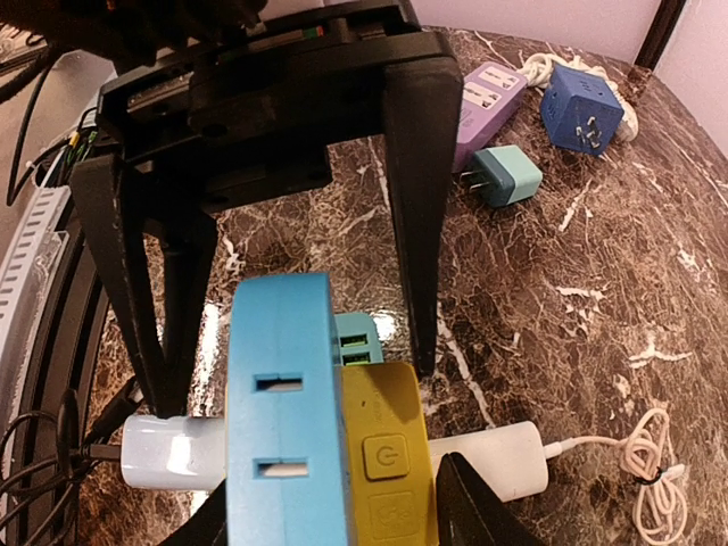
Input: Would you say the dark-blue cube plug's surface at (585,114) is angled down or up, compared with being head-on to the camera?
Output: Down
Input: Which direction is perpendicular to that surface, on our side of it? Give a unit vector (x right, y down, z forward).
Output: (-0.13, 0.83, -0.54)
